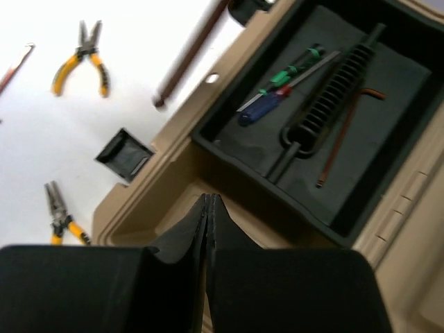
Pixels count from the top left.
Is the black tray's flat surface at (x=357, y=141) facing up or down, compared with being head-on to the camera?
up
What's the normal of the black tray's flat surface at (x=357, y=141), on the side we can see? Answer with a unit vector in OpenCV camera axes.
(-0.03, -0.19, -0.98)
